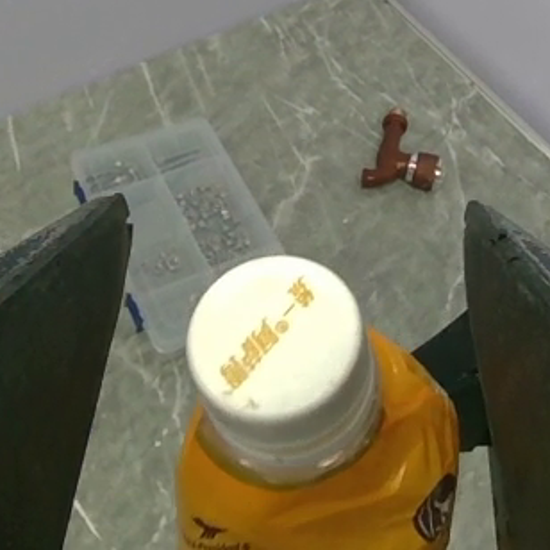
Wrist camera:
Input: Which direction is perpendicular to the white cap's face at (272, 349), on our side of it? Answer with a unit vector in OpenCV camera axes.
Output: x=-0.09, y=-0.32, z=-0.94
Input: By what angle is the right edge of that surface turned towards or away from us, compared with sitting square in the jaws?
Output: 2 degrees towards.
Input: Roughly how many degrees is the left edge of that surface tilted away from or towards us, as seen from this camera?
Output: 5 degrees away.
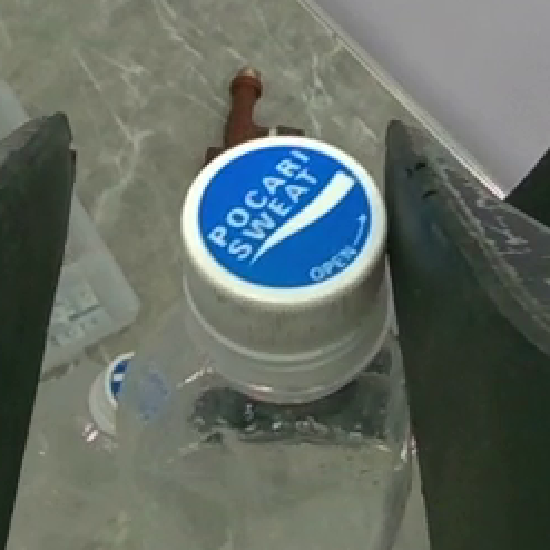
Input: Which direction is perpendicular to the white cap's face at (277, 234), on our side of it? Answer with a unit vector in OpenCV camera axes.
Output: x=-0.05, y=-0.45, z=-0.89
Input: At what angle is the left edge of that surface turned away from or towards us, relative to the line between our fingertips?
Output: 4 degrees away.
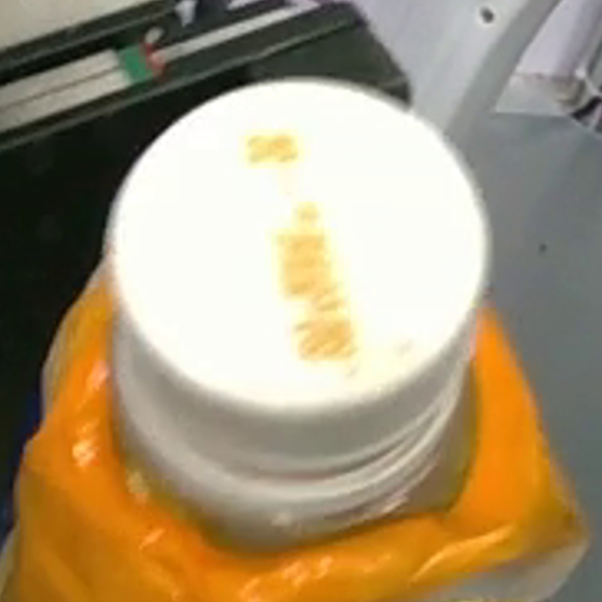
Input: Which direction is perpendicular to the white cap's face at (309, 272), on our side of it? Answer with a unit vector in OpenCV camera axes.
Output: x=0.00, y=-0.33, z=-0.94
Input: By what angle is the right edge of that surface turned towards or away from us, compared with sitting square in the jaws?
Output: 2 degrees away.
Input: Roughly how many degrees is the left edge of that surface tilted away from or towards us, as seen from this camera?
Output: 0 degrees.
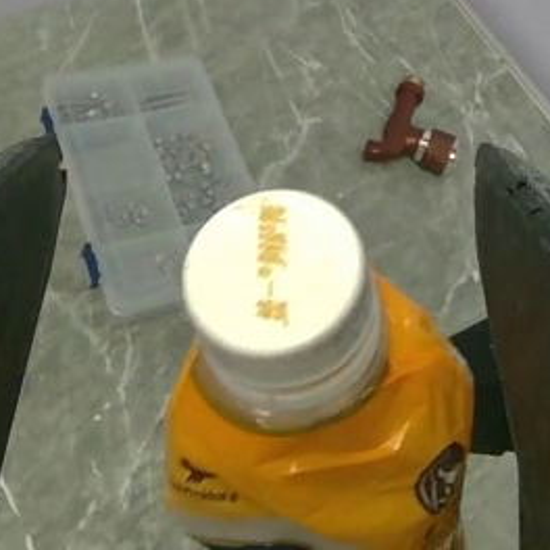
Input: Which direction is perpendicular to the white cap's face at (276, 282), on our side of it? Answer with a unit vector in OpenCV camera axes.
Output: x=-0.21, y=-0.36, z=-0.91
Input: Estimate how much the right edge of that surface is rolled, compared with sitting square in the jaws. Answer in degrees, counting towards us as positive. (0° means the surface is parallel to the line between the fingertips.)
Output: 11
